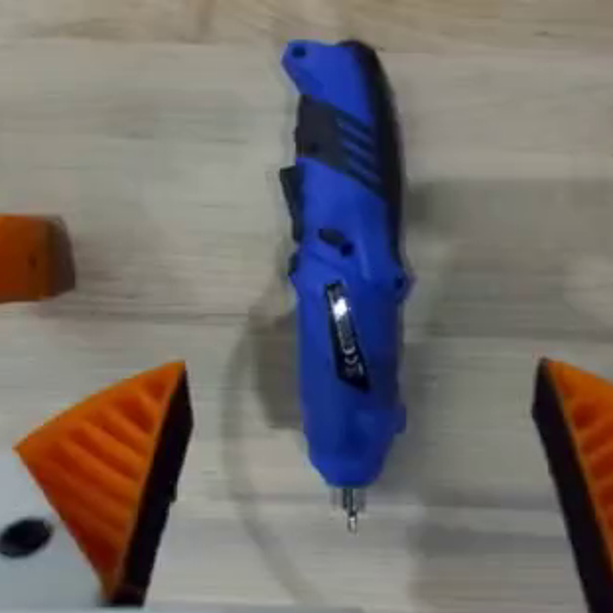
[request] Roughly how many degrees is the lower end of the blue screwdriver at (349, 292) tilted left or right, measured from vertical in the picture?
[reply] 0°.
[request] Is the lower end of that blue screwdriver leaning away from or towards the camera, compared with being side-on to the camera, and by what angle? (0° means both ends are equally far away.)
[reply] Towards by 1°.
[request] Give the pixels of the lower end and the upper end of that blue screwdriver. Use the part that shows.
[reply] (348, 531) and (350, 41)
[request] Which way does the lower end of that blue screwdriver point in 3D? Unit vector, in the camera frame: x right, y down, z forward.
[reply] [0.00, 1.00, 0.00]
